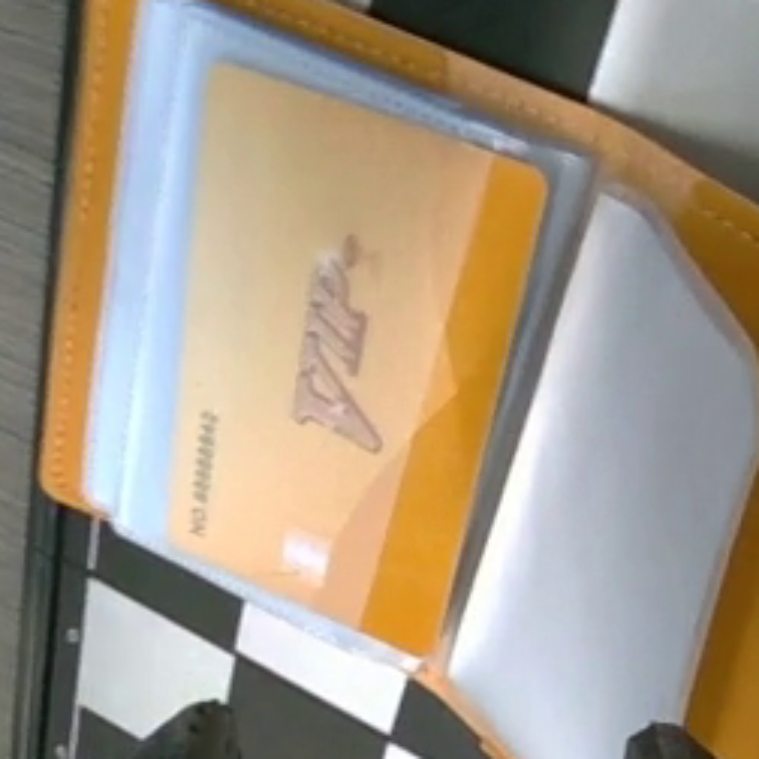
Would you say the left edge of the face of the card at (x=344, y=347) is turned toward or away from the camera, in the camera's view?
Away
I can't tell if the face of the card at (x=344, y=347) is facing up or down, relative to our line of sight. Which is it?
Down
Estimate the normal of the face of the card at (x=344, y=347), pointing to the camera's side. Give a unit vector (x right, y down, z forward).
x=-0.47, y=0.33, z=-0.82
